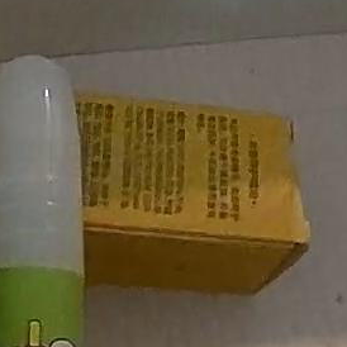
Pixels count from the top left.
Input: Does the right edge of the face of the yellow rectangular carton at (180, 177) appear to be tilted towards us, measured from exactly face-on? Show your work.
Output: Normal (right, down, forward): x=0.21, y=-0.40, z=-0.89
Result: Nope.
